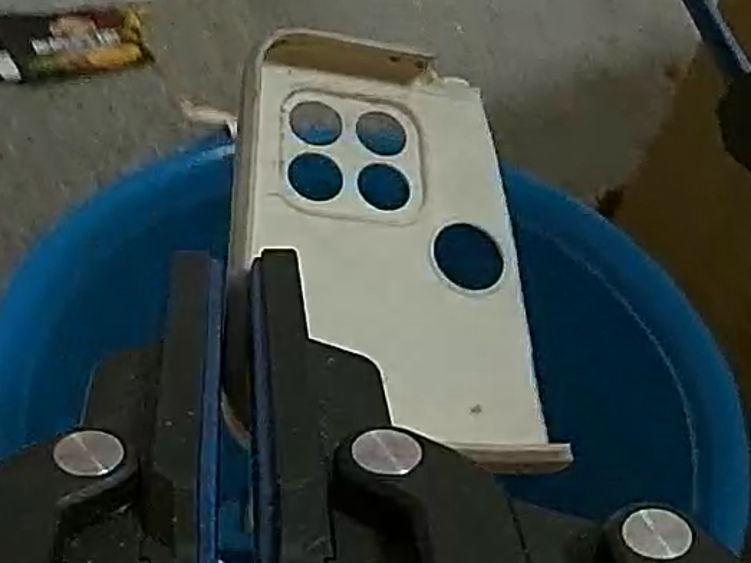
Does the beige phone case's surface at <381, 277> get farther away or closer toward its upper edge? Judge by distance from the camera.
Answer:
Farther away
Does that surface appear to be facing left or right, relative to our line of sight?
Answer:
Right
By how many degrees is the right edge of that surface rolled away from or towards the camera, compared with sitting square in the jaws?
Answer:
5° away from the camera
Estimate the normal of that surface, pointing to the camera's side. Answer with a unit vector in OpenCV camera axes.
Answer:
[0.24, -0.54, -0.81]
